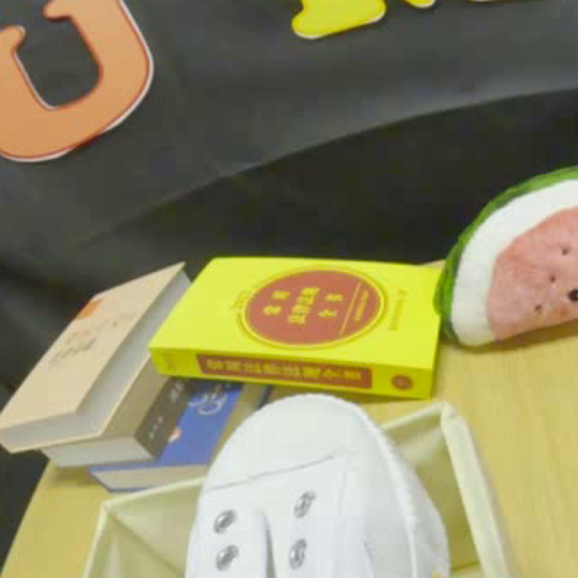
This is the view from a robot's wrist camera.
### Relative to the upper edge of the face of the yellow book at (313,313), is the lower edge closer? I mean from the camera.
yes

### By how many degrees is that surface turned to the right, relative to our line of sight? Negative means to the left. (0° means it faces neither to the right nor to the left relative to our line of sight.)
-8

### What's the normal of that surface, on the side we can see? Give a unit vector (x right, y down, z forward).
x=-0.12, y=-0.80, z=-0.59

